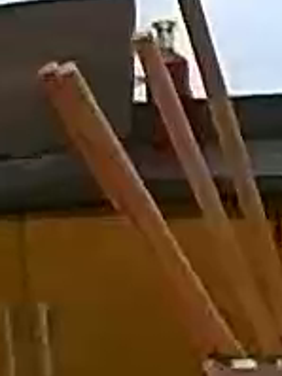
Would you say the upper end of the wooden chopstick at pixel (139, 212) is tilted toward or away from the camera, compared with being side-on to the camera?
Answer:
toward
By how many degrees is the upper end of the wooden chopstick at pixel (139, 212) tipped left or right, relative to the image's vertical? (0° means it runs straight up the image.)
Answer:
32 deg left
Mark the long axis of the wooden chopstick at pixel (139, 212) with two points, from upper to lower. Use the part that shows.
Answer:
(49, 63) and (233, 361)
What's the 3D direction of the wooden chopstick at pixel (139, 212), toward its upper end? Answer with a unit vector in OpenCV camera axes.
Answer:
[-0.50, -0.80, -0.31]
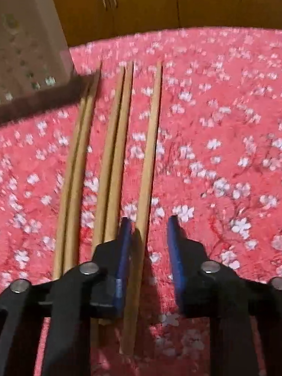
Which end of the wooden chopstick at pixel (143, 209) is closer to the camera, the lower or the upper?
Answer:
lower
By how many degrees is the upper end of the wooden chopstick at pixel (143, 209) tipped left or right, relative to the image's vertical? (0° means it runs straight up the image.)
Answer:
7 deg right
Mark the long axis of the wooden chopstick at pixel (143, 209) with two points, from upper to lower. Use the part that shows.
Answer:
(161, 62) and (126, 355)
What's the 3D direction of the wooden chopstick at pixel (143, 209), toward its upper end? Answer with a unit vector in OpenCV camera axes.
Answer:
[0.11, -0.85, 0.51]
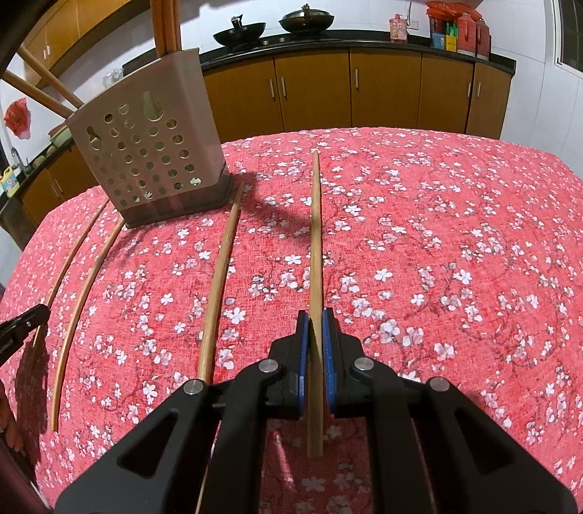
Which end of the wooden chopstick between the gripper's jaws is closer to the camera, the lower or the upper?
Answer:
lower
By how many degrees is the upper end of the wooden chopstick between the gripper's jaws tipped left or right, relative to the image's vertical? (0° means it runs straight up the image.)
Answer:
0 deg
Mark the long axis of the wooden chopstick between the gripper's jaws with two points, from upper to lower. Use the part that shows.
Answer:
(316, 150) and (315, 456)
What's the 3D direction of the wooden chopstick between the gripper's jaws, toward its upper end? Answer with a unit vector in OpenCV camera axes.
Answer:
[0.07, -0.76, 0.65]
